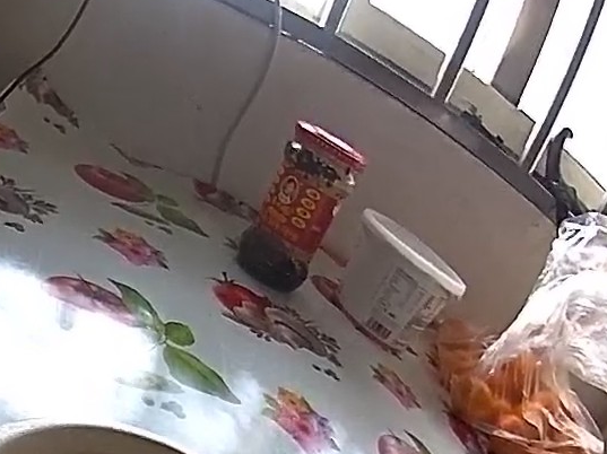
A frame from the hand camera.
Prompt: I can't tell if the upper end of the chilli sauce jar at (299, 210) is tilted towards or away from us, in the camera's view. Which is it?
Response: towards

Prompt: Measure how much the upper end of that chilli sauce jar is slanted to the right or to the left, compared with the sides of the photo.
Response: right by 27 degrees

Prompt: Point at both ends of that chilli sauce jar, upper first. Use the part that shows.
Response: (336, 137) and (260, 282)

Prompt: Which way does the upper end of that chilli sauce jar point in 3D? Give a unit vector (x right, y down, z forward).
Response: [0.50, -0.84, -0.22]

